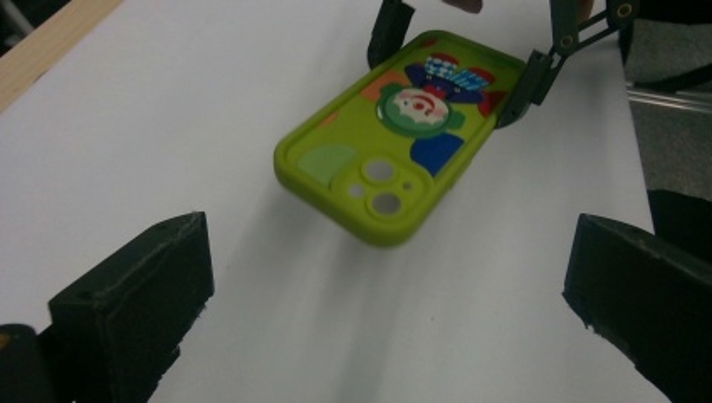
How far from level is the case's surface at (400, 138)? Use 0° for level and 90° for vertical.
3°
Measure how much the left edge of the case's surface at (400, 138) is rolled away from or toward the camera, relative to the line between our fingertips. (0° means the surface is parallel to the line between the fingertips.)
1° toward the camera
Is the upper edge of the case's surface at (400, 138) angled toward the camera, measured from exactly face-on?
No
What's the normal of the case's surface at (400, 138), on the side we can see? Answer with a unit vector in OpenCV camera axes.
x=0.01, y=-0.58, z=-0.82
